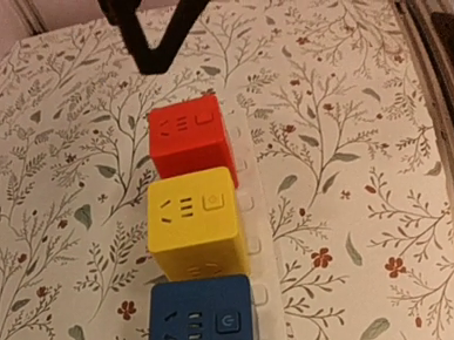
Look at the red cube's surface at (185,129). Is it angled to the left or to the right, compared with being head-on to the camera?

Left

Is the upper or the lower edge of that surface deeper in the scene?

The upper edge

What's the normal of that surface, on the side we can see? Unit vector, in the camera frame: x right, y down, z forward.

x=-0.19, y=-0.63, z=-0.75

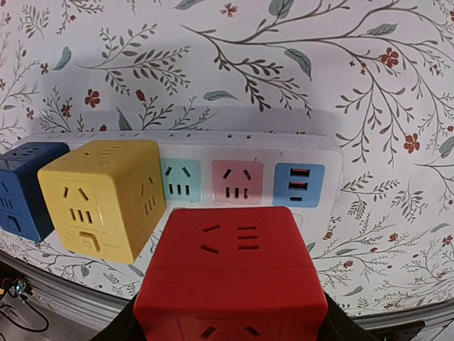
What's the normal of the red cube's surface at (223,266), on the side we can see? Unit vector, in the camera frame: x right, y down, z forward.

x=-0.02, y=-0.92, z=-0.40

